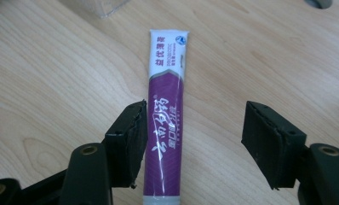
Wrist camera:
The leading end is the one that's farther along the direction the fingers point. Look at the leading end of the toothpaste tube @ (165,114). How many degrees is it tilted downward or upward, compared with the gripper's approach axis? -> Up by 48 deg
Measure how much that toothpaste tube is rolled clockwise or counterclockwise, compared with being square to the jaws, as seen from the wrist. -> 0 deg
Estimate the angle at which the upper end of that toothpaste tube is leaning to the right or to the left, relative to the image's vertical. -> Right by 2 deg
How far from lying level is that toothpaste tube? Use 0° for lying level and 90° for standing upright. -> 3 deg
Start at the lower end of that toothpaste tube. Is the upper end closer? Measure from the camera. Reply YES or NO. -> NO
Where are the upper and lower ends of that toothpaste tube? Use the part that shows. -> (169,29) and (162,204)
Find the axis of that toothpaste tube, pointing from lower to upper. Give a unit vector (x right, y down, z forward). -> (0.03, -0.91, 0.41)
